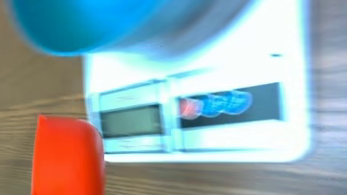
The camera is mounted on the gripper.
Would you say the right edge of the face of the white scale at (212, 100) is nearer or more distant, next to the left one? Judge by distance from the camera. Nearer.
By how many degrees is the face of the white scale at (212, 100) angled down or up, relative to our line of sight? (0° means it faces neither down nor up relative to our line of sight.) Down by 1°.
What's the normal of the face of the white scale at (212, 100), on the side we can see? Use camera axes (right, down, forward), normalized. [-0.45, 0.01, -0.89]
